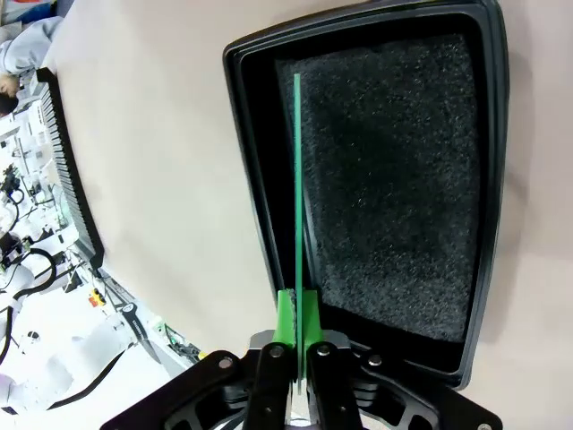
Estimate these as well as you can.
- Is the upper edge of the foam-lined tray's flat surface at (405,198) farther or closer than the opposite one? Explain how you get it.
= Normal (right, down, forward): (-0.65, 0.37, -0.66)
Result: closer
